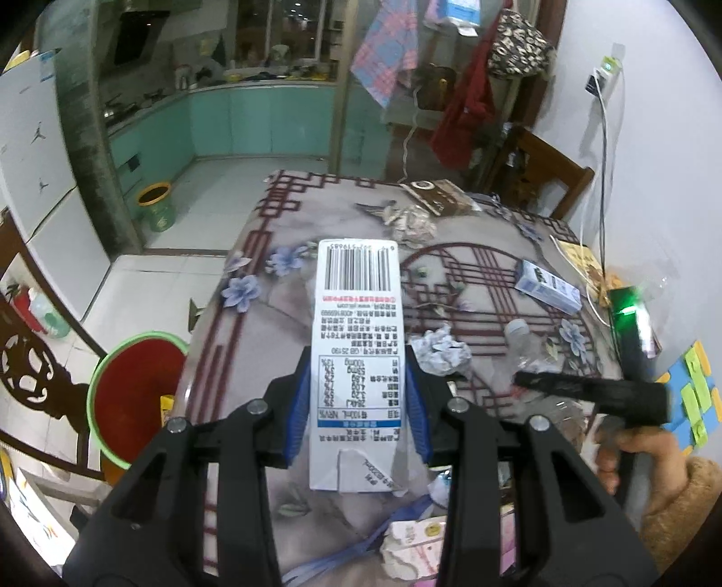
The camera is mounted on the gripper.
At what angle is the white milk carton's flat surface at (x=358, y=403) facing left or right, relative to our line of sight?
right by 3°
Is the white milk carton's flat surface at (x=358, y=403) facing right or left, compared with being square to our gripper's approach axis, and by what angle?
right by 2°
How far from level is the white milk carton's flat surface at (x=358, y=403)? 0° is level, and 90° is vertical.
21°
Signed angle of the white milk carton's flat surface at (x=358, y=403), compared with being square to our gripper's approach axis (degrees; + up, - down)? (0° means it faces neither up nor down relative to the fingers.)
37
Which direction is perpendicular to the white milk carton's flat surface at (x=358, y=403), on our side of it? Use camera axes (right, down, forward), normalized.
[0.05, -0.34, -0.94]
